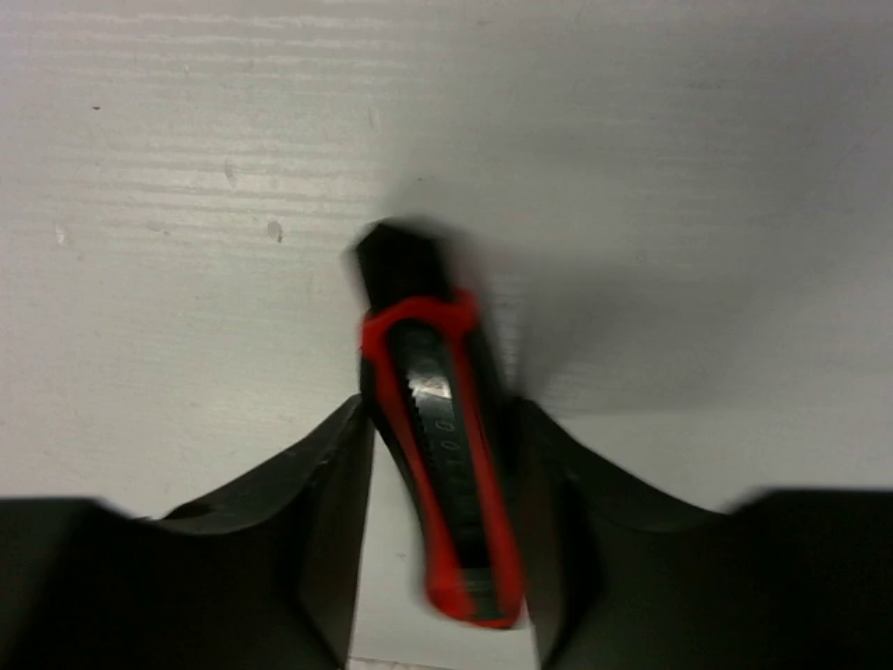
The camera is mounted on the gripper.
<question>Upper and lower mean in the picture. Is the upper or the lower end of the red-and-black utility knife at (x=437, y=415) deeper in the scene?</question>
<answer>Lower</answer>
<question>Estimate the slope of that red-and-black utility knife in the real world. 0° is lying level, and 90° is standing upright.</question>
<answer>16 degrees</answer>
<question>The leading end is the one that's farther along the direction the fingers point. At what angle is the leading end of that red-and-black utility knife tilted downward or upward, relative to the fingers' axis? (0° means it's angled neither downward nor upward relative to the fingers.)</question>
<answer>Up by 61 degrees</answer>
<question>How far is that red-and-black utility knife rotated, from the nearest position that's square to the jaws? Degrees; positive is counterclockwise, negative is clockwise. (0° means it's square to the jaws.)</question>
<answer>12</answer>
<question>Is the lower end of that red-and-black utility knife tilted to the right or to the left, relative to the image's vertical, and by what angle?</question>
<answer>Right by 13 degrees</answer>
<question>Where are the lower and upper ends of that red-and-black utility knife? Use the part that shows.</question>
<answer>(x=488, y=632) and (x=390, y=218)</answer>
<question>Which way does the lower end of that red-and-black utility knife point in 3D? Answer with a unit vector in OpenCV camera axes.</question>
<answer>(0.20, 0.92, 0.34)</answer>
